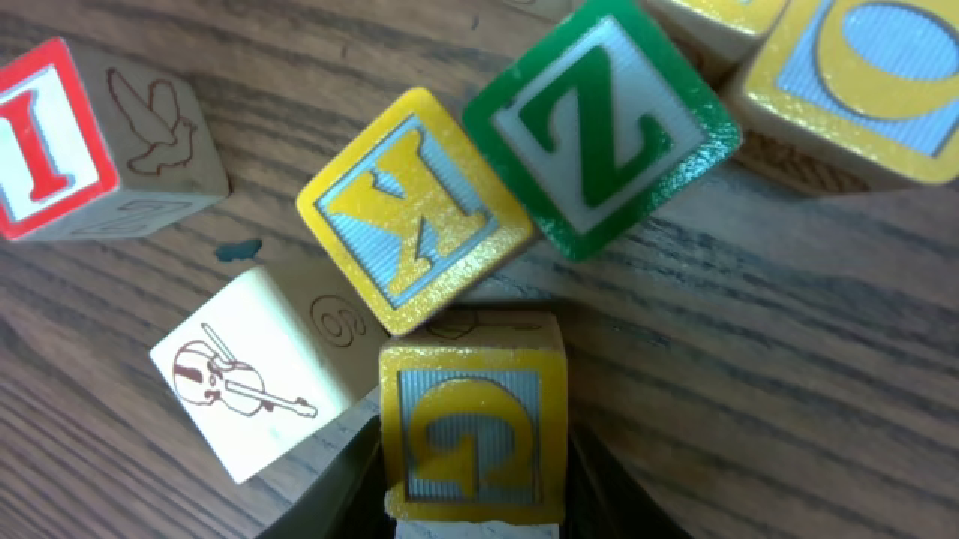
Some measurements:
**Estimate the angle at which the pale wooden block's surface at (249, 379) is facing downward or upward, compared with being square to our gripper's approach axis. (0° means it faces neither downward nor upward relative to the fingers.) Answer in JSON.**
{"direction": "up", "degrees": 20}

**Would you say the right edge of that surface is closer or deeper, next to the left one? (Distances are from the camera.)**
Closer

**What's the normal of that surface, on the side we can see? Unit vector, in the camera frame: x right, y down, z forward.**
(-0.18, 0.09, -0.98)

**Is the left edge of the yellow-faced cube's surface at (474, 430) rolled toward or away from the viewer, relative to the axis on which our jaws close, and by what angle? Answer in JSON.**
{"direction": "away", "degrees": 5}

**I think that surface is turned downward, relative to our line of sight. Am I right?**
Yes

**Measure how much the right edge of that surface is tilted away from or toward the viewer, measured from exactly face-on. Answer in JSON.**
{"direction": "toward", "degrees": 6}

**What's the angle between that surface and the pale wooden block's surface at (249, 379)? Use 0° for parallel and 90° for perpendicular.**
5 deg

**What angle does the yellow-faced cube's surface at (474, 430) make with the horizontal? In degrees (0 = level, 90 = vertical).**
6 deg

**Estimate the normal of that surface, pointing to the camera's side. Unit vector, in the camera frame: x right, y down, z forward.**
(-0.09, 0.11, -0.99)

